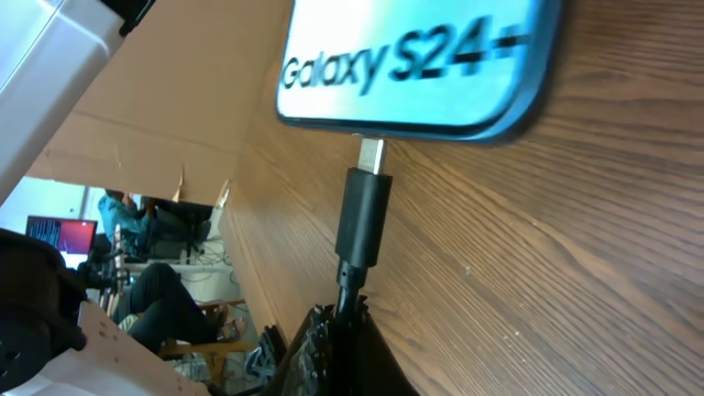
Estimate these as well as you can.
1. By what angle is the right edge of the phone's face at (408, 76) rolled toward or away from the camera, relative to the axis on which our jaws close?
toward by 50 deg
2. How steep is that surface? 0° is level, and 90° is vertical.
4 deg
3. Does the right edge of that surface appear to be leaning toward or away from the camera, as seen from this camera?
toward
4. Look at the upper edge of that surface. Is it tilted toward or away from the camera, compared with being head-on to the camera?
away
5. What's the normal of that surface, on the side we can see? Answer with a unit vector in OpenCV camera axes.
x=-0.76, y=-0.08, z=-0.64
